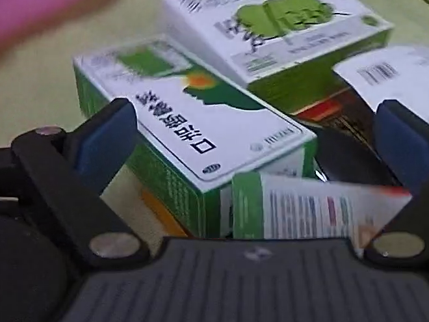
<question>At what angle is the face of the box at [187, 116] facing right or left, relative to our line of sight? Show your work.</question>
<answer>Normal (right, down, forward): (-0.04, -0.74, -0.67)
Result: 6 degrees left.</answer>
